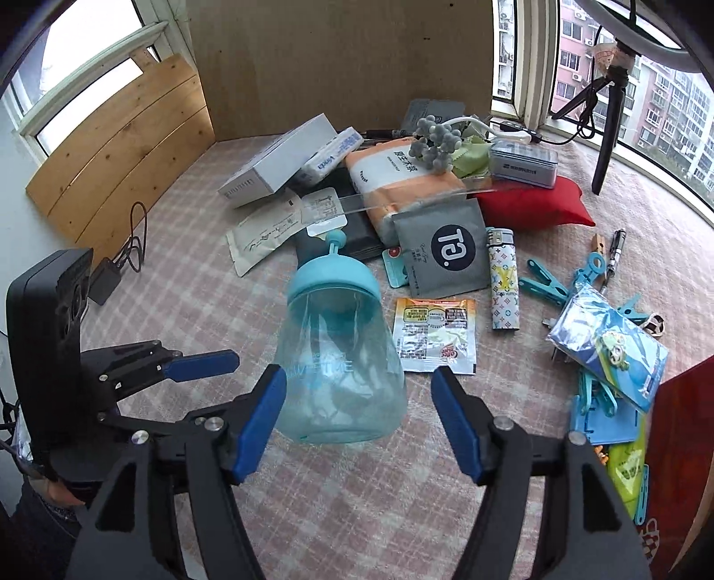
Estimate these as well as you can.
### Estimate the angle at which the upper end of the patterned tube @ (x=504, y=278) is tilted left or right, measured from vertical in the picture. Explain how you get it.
Ends: upper (x=499, y=227); lower (x=506, y=329)
Result: Left by 4°.

